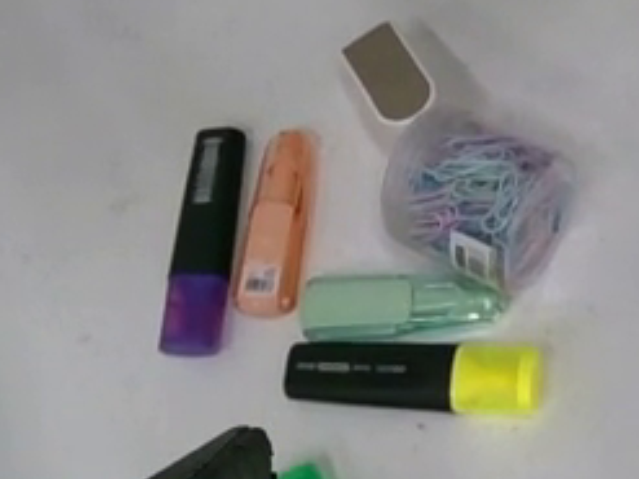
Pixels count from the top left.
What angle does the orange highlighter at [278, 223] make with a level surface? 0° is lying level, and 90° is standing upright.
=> 3 degrees
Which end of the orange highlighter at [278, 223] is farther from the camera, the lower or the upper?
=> Upper
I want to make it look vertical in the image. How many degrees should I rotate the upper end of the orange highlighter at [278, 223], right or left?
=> Turn it 9 degrees left
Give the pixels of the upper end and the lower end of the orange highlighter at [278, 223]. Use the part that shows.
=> [294, 128] and [263, 317]
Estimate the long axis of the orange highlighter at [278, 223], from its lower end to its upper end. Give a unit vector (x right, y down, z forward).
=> x=0.13, y=-0.91, z=0.39
